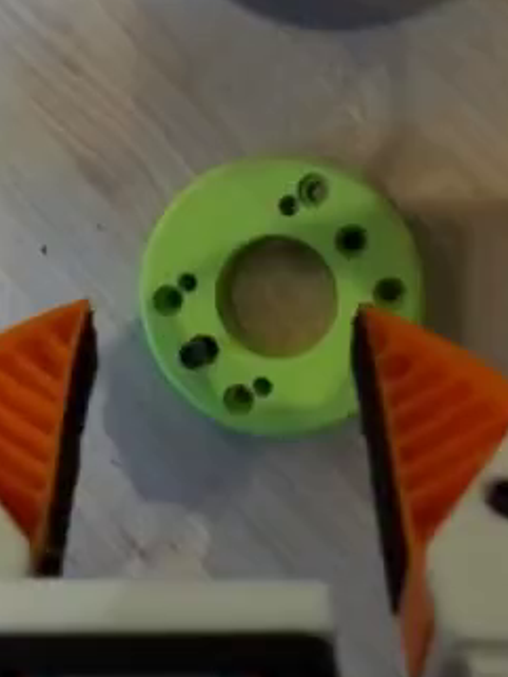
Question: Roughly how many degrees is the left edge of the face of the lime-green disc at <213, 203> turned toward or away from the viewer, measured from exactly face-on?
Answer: 12° away from the viewer

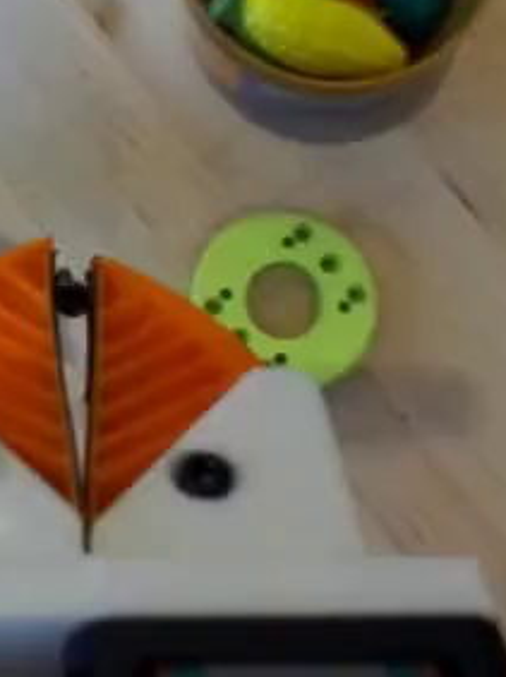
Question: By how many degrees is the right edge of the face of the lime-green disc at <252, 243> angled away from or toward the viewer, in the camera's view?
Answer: 6° away from the viewer

